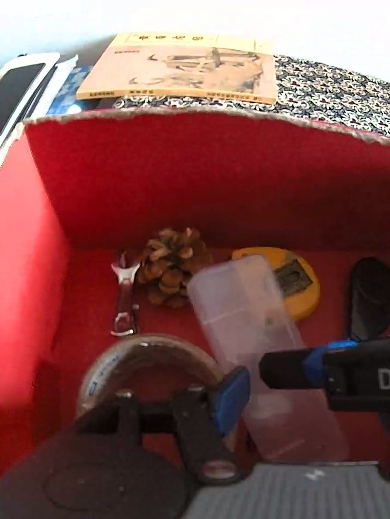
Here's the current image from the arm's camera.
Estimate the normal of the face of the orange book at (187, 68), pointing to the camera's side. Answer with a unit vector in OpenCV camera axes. x=0.01, y=-0.45, z=-0.89
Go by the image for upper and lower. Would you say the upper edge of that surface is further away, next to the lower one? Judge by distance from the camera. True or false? true
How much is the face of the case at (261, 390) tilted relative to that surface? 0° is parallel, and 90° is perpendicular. 9°
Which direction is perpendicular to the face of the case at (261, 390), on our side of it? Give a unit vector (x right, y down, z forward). x=0.02, y=-0.31, z=-0.95
